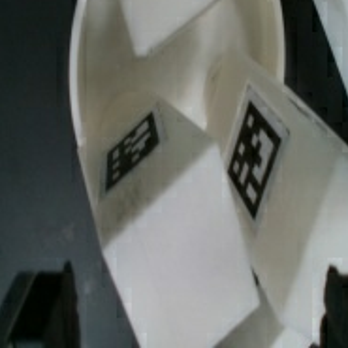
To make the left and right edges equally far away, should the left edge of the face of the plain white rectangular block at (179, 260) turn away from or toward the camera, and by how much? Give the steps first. Normal (right, down, forward): x=0.11, y=0.43, z=-0.90
Result: Turn it 9° away from the camera.
